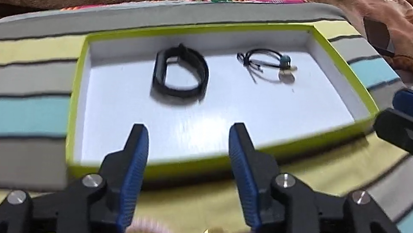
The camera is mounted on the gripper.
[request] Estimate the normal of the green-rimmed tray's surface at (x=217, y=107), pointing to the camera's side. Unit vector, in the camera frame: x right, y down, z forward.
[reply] (0.12, -0.59, -0.80)
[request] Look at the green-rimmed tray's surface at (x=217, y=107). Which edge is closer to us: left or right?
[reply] left
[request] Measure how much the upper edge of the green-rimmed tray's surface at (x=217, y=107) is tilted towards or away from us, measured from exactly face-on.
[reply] away by 39 degrees
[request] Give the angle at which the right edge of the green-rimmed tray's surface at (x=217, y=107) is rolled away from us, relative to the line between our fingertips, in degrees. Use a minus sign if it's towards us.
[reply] 3
